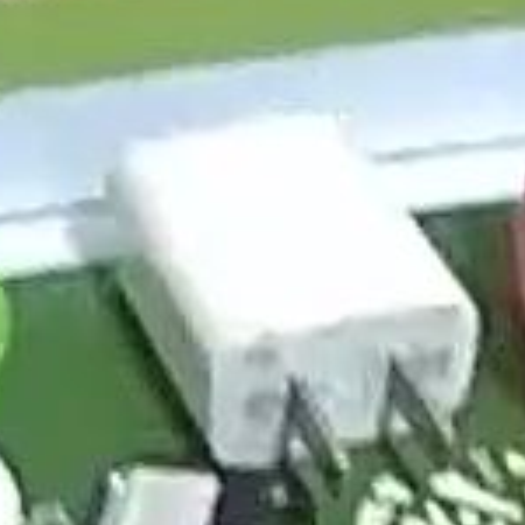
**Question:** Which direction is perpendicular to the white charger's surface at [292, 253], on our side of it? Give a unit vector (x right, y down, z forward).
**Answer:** (0.06, -0.78, -0.62)

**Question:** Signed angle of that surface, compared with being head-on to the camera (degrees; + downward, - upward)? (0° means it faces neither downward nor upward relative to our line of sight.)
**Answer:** -52

